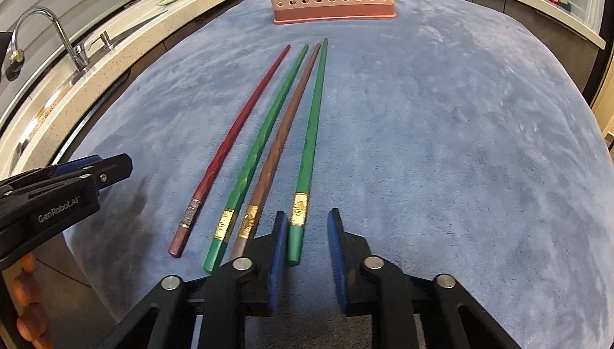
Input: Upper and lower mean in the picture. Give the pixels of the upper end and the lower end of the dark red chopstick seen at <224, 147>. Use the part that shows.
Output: <289, 45> and <173, 256>
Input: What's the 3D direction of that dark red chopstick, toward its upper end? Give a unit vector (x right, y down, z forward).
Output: (0.25, -0.82, 0.52)
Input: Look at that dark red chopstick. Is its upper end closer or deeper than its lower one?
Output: Deeper
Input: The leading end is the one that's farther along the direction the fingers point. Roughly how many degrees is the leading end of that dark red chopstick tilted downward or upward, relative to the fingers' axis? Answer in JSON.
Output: {"direction": "up", "degrees": 39}
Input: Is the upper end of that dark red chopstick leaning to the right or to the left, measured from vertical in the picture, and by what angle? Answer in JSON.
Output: {"direction": "right", "degrees": 29}
